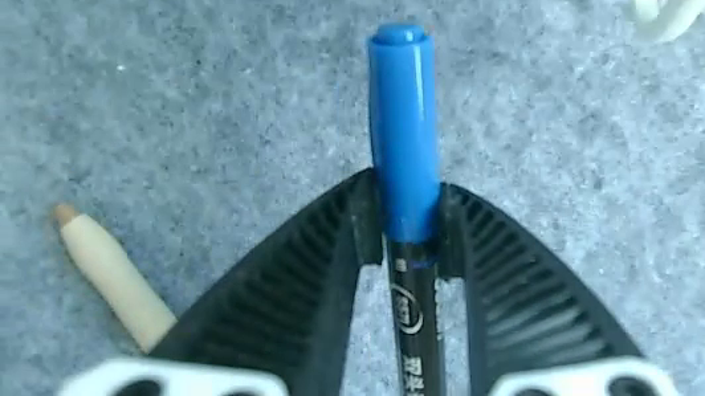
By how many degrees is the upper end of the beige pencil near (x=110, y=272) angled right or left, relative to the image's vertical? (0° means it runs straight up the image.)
Left by 38°.
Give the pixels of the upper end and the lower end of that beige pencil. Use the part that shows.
(x=57, y=205) and (x=163, y=338)
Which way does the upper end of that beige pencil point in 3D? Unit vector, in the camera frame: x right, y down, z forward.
x=-0.63, y=-0.77, z=-0.04
